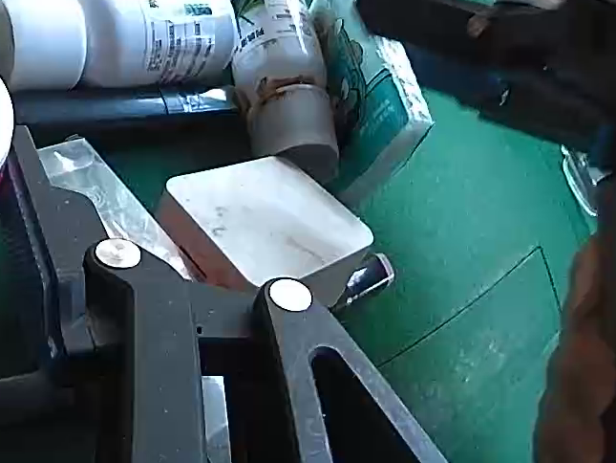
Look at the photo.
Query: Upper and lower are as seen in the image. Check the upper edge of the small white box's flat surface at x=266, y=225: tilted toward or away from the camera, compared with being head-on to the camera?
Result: away
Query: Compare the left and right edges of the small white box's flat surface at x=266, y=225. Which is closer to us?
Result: left
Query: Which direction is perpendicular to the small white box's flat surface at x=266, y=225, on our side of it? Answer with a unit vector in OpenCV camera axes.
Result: [0.36, -0.77, -0.53]
